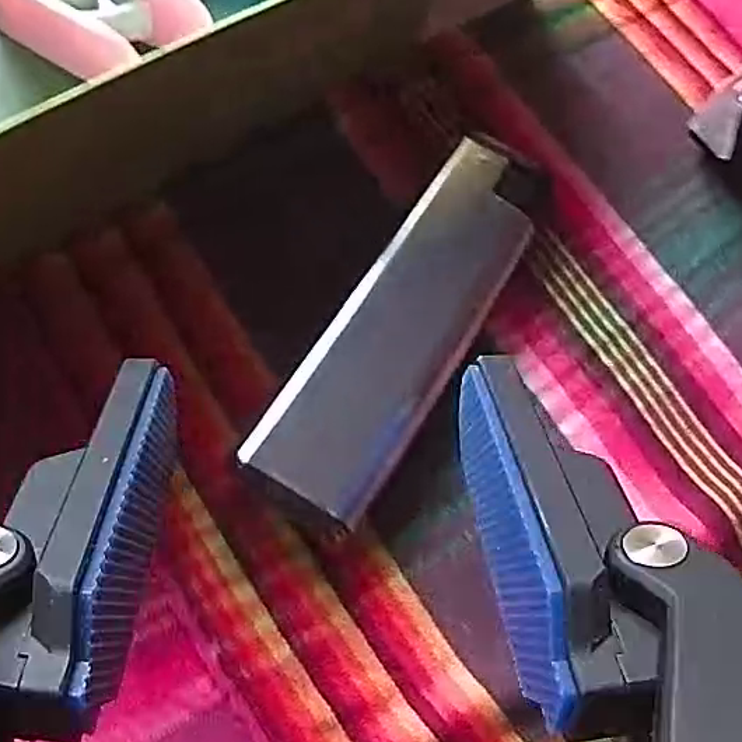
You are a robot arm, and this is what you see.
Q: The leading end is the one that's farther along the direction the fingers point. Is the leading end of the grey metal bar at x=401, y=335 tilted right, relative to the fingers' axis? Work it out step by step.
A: Ends: upper x=513, y=153; lower x=284, y=512
Axis, lower to upper (right, down, forward): x=0.50, y=-0.77, z=0.39
Fingers: x=-0.07, y=-0.49, z=0.87
Result: yes
